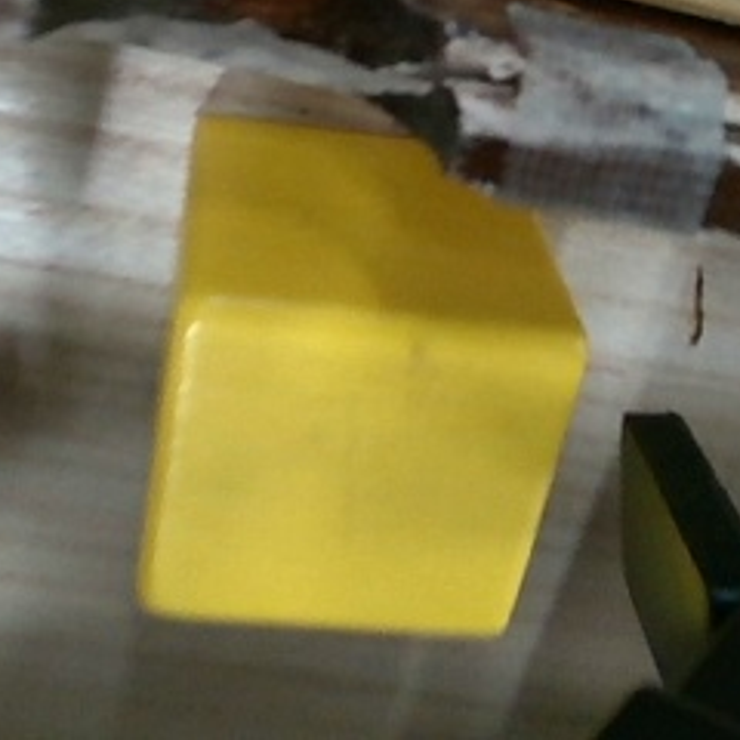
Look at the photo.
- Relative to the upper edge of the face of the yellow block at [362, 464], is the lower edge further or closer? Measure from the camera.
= Further
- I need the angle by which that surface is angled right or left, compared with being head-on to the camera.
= Right by 7 degrees
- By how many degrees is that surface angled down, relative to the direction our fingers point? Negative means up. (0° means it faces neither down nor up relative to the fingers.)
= 15
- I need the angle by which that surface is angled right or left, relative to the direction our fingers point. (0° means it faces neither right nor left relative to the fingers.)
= Right by 4 degrees
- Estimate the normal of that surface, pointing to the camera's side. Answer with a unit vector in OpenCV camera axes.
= x=0.10, y=0.62, z=-0.78
